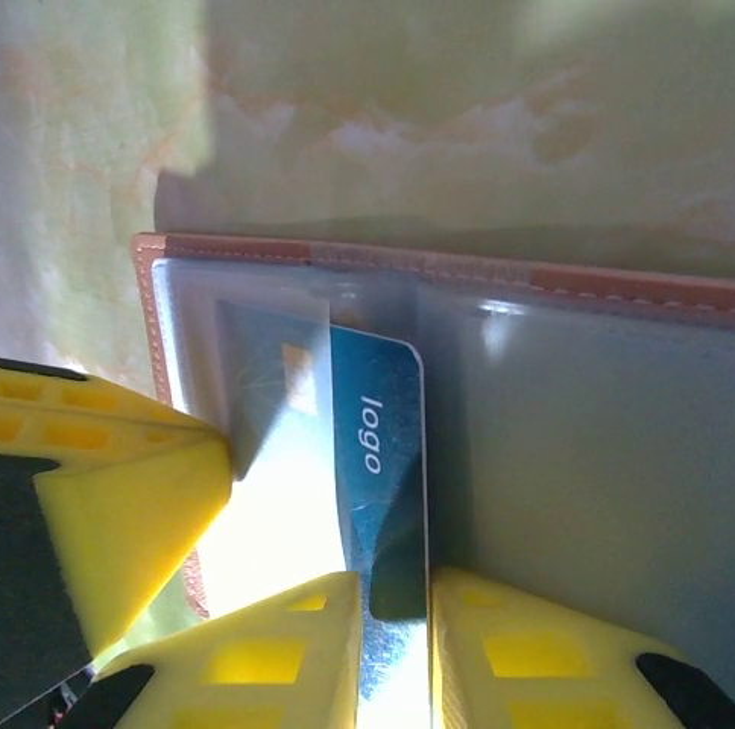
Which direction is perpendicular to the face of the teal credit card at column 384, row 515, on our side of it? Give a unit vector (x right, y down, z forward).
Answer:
(-0.66, 0.24, -0.71)
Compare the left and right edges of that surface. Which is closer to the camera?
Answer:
right
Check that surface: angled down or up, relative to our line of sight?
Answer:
down
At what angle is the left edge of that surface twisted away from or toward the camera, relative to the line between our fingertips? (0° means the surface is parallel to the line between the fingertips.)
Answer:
40° away
